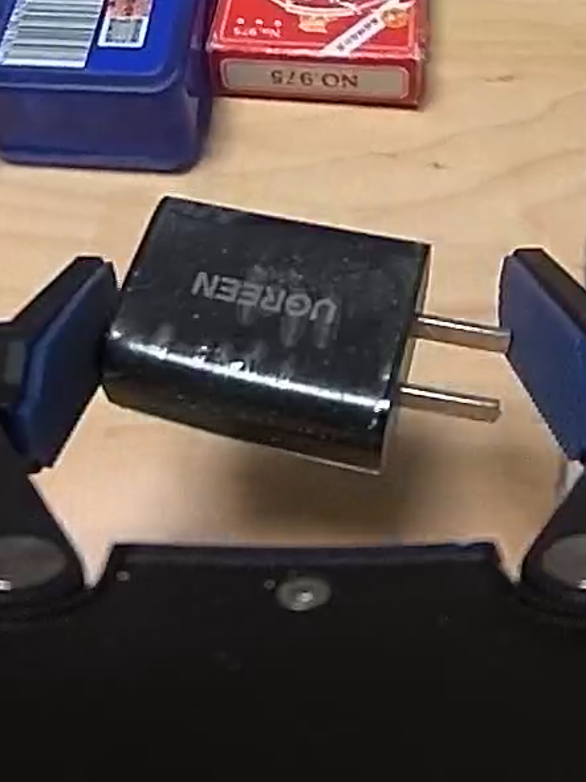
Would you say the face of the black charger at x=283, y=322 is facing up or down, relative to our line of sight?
up

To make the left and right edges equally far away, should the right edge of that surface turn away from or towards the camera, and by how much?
turn it away from the camera by 4°

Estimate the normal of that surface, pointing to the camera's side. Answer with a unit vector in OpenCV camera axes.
(-0.06, -0.41, -0.91)

